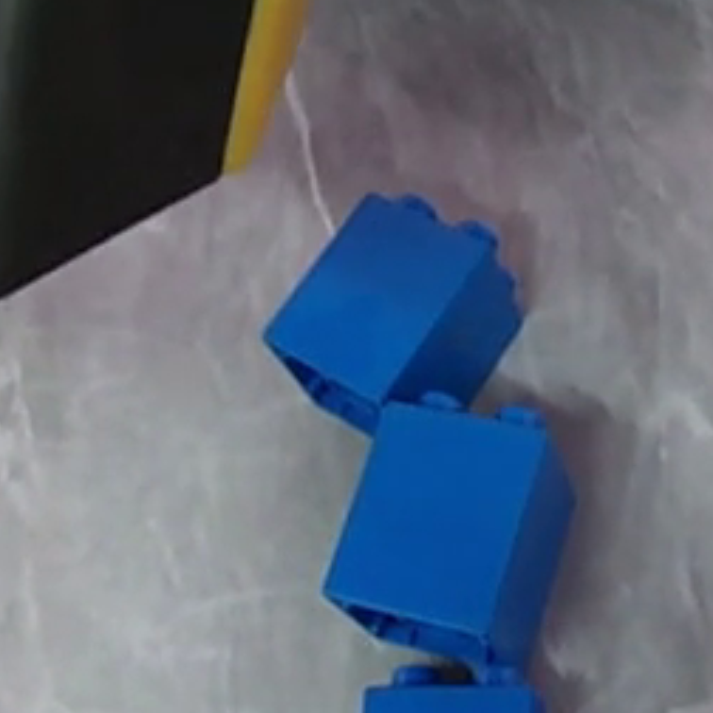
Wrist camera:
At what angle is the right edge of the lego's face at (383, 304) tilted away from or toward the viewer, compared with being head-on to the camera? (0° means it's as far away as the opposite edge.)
21° toward.
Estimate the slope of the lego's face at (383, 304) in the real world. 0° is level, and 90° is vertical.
1°.
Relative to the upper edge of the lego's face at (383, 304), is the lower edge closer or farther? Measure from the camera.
Closer.
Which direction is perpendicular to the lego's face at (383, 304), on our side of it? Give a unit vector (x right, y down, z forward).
x=-0.33, y=-0.45, z=-0.83
